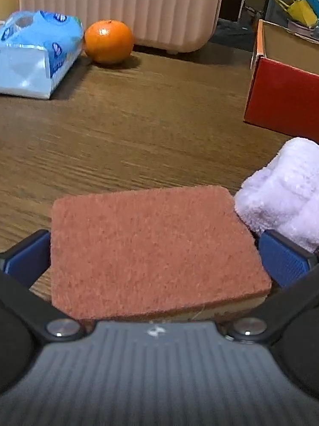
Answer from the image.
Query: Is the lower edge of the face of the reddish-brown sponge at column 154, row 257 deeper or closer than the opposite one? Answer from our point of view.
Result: Closer.
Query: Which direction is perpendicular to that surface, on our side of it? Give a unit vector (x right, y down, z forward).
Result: (0.11, -0.71, -0.70)
